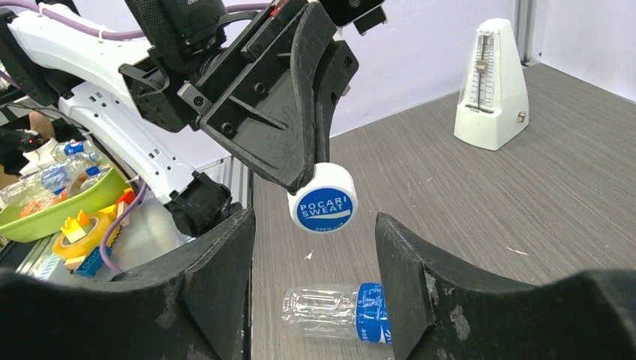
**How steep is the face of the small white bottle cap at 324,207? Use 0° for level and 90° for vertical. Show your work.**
Normal (right, down, forward): (0.07, 0.59, -0.81)
Up: (-0.30, -0.74, -0.60)
Result: 88 degrees

